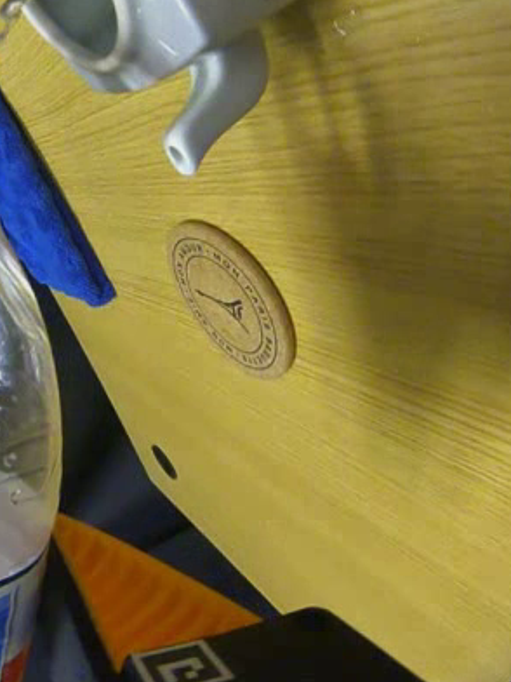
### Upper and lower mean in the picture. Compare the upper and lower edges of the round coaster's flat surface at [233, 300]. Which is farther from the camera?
Lower.

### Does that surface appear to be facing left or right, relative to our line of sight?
Left.

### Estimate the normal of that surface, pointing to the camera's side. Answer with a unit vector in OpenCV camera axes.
(-0.70, 0.55, -0.45)

